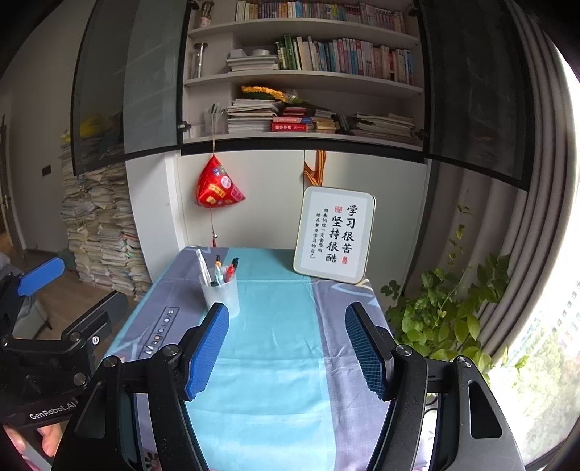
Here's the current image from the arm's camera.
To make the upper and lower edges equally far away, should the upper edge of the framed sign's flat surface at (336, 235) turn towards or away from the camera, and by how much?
Turn it 2 degrees towards the camera.
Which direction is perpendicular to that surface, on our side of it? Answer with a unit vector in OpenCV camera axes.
x=-0.29, y=-0.04, z=-0.96
